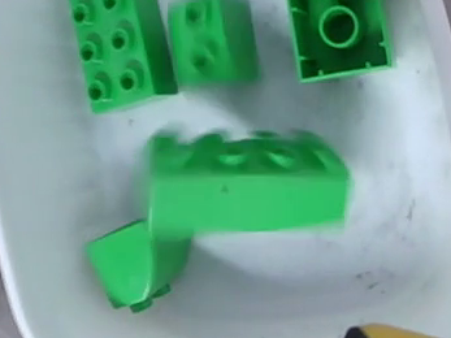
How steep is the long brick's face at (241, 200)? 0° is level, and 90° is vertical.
23°
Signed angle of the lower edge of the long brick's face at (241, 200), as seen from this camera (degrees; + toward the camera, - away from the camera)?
-26
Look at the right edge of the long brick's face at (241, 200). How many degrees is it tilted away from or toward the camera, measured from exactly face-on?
5° toward the camera
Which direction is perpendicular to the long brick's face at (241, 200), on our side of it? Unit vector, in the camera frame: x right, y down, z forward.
[-0.10, 0.38, -0.92]
